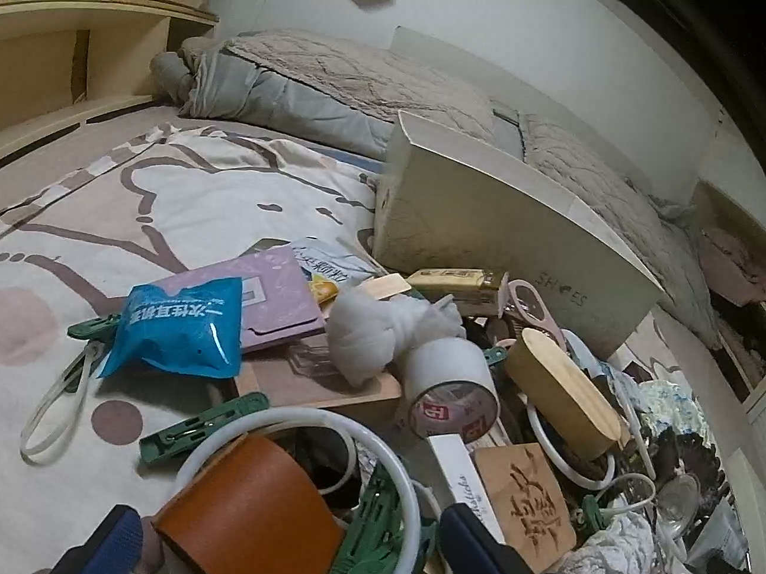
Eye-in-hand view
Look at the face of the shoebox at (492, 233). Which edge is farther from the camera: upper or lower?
lower
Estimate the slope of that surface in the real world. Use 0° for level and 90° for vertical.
84°
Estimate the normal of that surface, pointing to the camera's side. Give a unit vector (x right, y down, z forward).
[-0.04, 0.57, -0.82]
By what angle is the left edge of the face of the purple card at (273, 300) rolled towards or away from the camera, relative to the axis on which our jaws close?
away by 5°
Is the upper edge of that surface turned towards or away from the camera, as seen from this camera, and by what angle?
away by 45°
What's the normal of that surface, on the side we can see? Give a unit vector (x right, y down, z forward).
[0.13, -0.73, -0.67]
